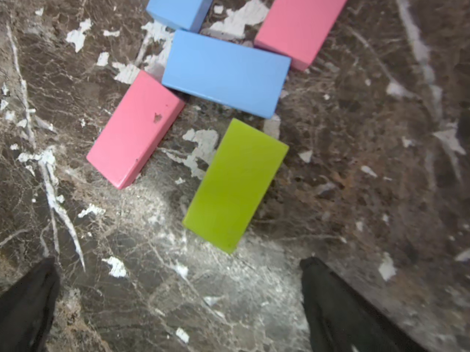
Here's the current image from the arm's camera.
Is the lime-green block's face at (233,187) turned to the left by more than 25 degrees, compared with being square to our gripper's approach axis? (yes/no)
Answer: No.
